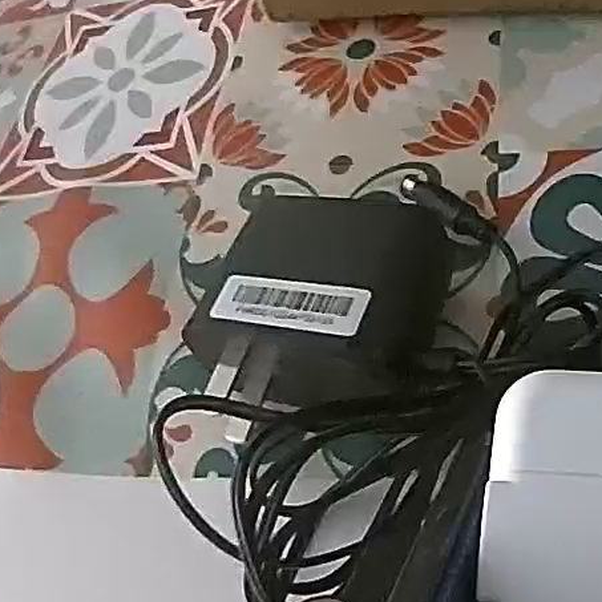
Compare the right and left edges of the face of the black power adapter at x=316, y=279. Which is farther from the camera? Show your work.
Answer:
Normal (right, down, forward): [-0.35, -0.61, -0.71]
Result: left
